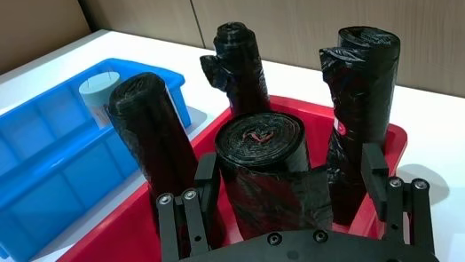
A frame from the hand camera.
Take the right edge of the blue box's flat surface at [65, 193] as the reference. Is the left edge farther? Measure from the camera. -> Nope.
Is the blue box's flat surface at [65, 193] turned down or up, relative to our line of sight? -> Down.
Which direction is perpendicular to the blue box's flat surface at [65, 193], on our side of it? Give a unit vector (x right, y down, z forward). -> [0.76, 0.32, -0.56]
